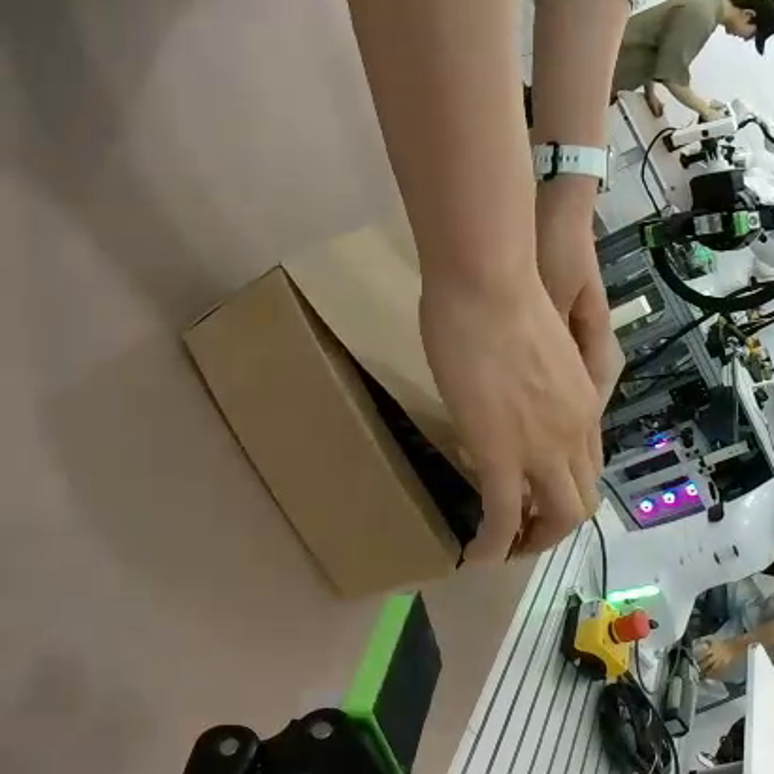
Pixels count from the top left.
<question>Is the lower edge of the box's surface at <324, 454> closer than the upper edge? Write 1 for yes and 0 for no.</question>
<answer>0</answer>
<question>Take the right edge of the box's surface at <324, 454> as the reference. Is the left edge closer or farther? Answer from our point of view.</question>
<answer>Farther.</answer>
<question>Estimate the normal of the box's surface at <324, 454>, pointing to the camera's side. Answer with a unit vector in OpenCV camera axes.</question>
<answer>(-0.43, 0.41, -0.81)</answer>
